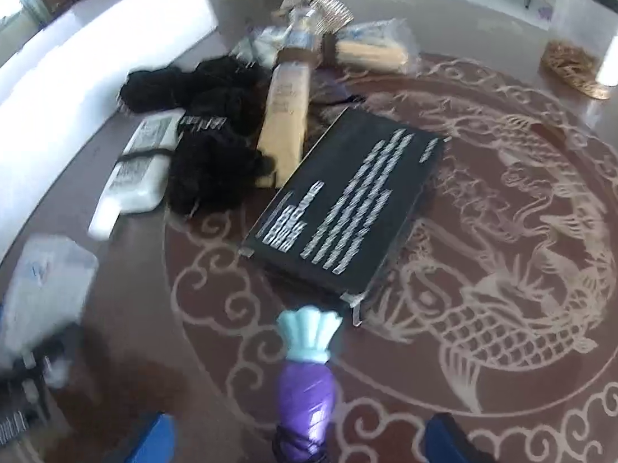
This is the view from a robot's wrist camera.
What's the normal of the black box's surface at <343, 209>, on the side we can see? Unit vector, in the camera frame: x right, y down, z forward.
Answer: [-0.14, -0.51, -0.85]
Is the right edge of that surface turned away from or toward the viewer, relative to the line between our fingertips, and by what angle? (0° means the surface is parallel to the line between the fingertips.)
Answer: toward the viewer by 10 deg
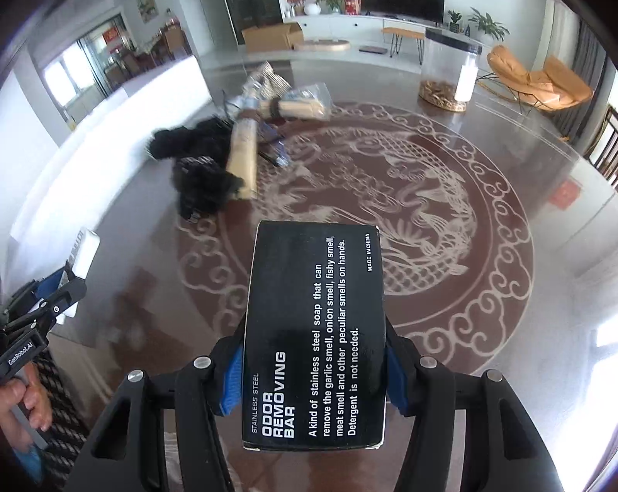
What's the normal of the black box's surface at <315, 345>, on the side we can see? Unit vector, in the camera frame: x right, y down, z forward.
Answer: [-0.01, -0.49, -0.87]
